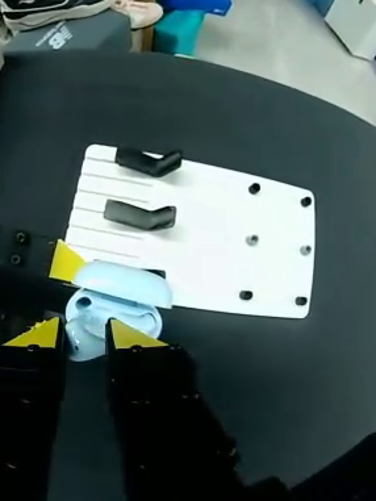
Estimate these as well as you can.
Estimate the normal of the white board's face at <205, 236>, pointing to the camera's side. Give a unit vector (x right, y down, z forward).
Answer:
x=0.25, y=-0.13, z=-0.96
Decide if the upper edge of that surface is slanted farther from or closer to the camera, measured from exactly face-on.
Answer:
farther
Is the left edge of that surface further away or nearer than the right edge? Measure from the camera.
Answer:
nearer
